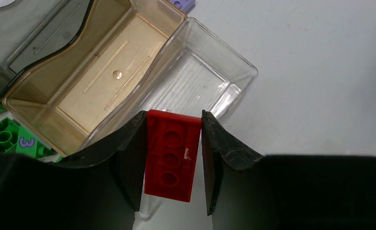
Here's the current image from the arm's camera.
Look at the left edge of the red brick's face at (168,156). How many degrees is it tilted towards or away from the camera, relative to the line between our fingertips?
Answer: 1° away from the camera.
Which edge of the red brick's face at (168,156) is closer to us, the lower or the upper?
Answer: The upper edge.
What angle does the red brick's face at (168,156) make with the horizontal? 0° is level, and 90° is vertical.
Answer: 20°.
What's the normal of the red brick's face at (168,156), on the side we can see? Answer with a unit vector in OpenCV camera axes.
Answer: x=0.00, y=0.30, z=-0.95
